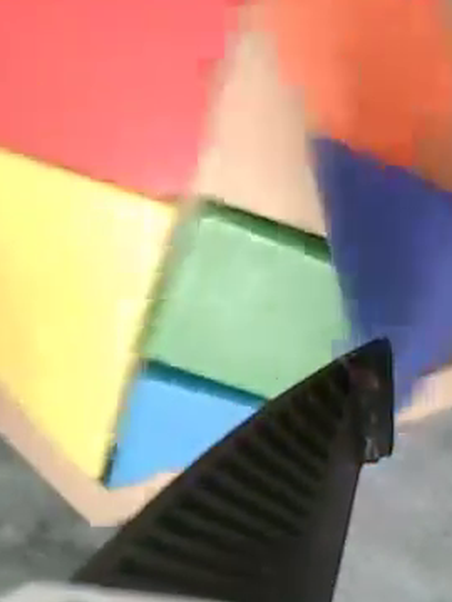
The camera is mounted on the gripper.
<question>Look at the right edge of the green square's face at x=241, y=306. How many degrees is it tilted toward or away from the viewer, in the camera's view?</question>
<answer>17° toward</answer>
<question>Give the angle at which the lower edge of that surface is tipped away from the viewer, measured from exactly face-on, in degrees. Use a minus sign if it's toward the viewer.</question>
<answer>36</answer>
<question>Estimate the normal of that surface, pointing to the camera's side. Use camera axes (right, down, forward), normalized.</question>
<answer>(-0.25, 0.56, -0.79)</answer>
